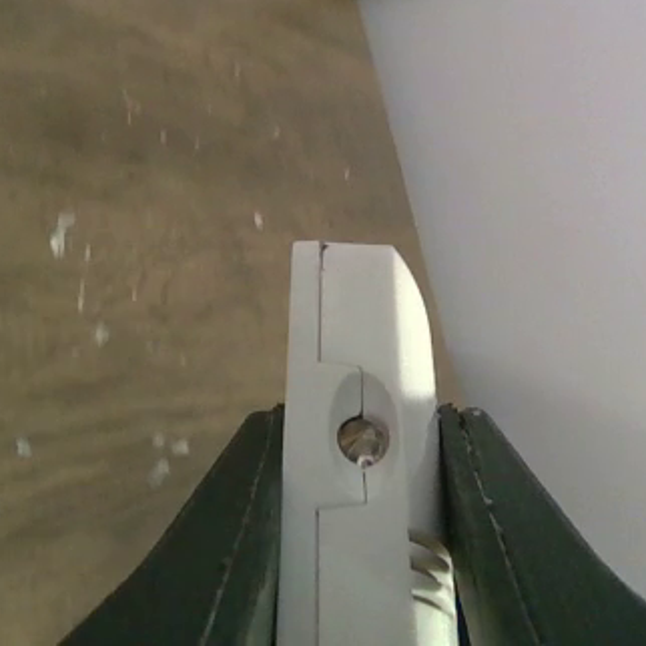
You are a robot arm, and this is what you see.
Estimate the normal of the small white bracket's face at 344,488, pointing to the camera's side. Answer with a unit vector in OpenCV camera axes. [-0.07, -0.37, -0.92]
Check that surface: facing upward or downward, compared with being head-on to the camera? upward
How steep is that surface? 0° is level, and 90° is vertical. 65°
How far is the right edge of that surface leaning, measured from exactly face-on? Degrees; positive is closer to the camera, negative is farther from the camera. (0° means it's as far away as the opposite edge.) 3
